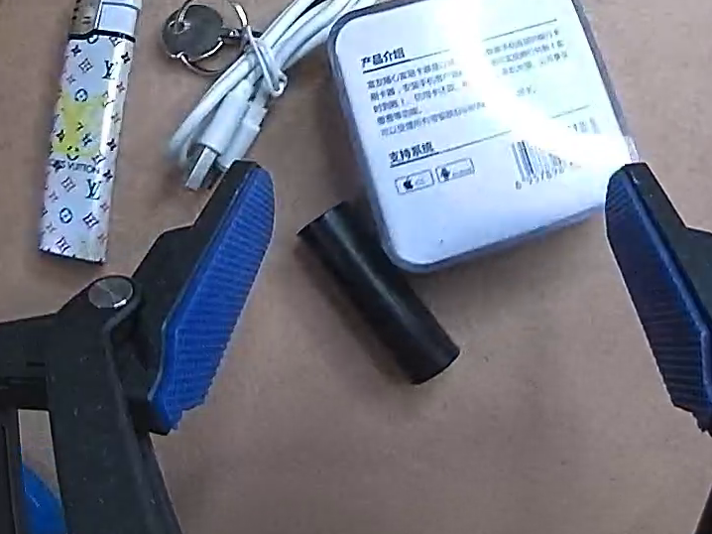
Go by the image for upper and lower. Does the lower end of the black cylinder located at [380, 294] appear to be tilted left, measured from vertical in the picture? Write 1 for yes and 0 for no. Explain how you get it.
Ends: lower [441, 373]; upper [322, 213]
Result: 0
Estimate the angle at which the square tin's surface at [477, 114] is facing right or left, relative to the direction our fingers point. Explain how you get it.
Normal (right, down, forward): [-0.05, 0.07, -1.00]
Fingers: [0.12, -0.62, 0.77]
Result: 5° right
